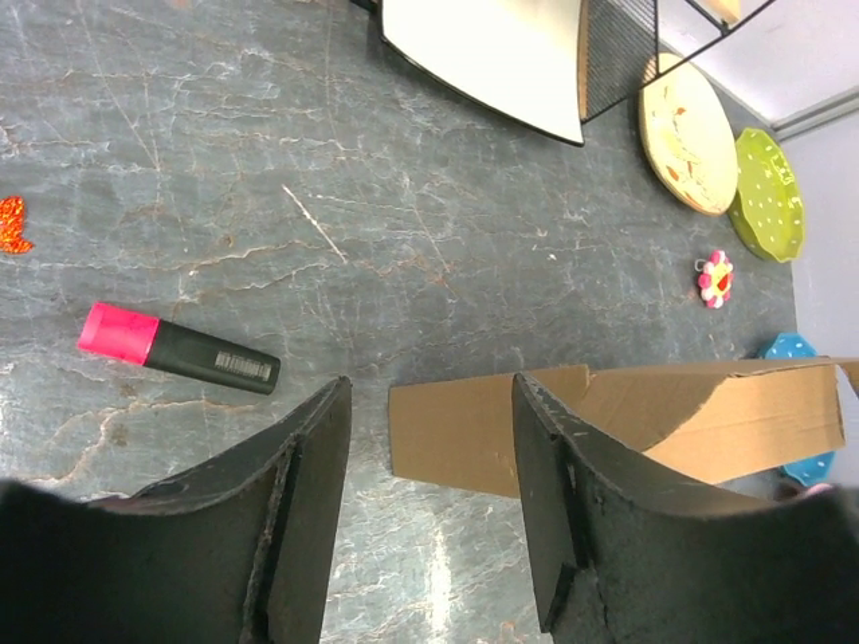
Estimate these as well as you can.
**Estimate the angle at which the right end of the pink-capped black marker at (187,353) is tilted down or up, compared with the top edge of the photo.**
17 degrees down

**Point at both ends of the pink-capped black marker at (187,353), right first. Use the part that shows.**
(276,380) and (86,323)

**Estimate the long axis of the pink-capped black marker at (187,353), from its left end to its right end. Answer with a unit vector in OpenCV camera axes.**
x=0.80, y=0.34, z=0.49

